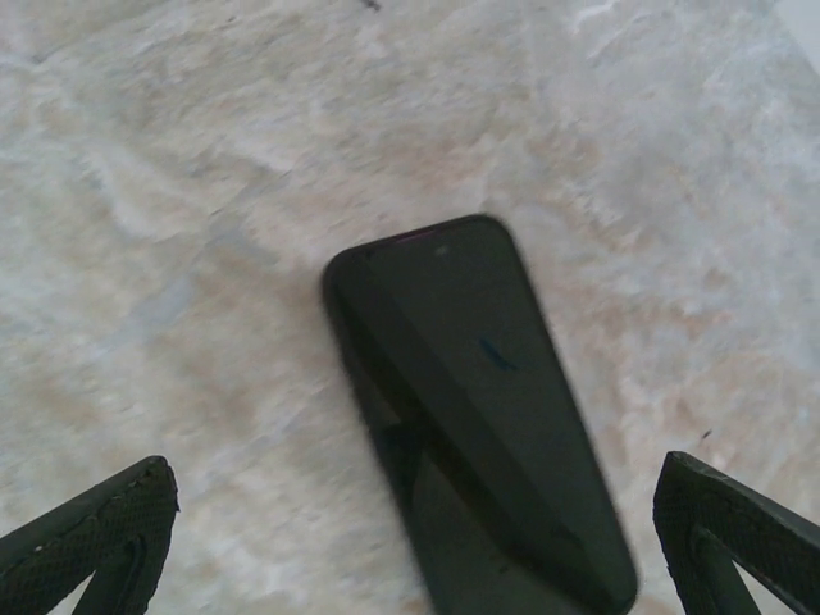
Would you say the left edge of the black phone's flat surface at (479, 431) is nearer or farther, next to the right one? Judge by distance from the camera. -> Nearer
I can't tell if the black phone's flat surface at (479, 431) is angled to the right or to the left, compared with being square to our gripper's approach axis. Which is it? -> Right
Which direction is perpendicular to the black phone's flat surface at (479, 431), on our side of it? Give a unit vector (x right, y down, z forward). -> x=0.30, y=-0.19, z=-0.94
